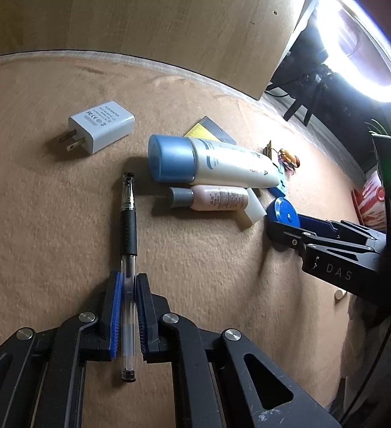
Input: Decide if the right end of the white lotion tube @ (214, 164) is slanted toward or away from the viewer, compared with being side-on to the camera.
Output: away
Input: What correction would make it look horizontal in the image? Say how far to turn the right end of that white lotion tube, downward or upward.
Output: turn it up by 7°
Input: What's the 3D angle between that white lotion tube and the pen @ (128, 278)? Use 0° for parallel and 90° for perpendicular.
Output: 85°
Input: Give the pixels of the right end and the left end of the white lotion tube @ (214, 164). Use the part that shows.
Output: (280, 175) and (147, 158)
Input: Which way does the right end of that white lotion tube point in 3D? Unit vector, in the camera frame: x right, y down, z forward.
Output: [0.87, -0.02, 0.49]
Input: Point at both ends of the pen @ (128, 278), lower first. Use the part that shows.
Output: (129, 382) and (128, 172)
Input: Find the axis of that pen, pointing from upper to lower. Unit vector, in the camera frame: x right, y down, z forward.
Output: [0.12, 0.92, -0.38]
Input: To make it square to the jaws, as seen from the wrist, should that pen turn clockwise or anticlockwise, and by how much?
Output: 0°
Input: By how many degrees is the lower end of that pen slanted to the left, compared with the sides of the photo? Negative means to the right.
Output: 0
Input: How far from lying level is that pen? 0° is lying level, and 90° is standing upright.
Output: 1°
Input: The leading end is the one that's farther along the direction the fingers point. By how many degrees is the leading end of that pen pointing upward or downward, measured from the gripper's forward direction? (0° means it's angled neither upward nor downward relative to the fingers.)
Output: up by 54°
